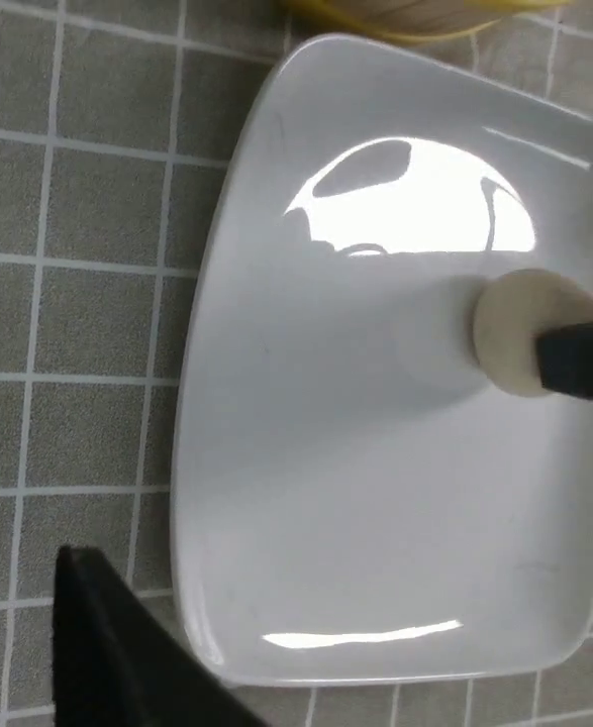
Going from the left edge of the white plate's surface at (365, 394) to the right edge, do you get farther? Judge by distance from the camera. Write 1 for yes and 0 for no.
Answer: 1
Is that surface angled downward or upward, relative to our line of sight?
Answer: downward
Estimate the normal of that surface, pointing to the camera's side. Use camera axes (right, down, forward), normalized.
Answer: x=0.71, y=0.09, z=-0.70
